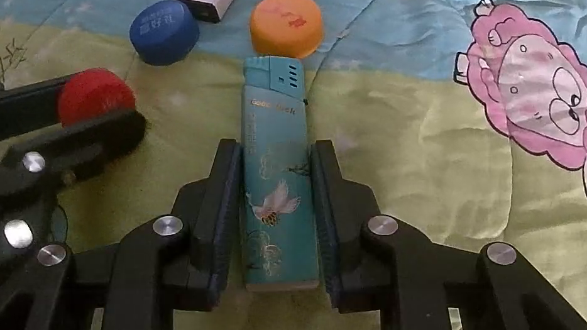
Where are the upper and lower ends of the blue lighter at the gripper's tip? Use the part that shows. (270, 56) and (280, 290)
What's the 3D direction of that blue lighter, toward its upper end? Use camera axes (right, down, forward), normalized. (-0.06, -0.94, 0.35)
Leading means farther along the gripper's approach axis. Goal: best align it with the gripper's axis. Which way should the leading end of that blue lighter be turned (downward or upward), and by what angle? Turn it 38 degrees down.
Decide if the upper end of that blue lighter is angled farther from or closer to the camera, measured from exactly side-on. Farther.
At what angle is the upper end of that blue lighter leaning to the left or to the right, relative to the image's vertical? 2 degrees left.
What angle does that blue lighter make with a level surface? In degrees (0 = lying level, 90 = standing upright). 1 degree.
